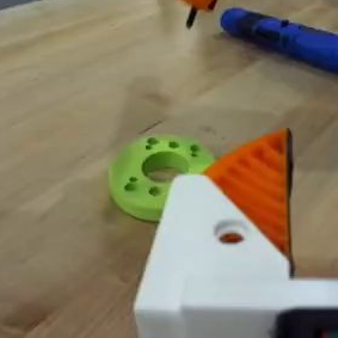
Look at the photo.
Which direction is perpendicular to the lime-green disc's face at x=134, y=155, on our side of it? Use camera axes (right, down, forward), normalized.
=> (-0.01, -0.73, -0.69)
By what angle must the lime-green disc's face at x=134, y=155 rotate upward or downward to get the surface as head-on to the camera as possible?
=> Turn it downward by 48°
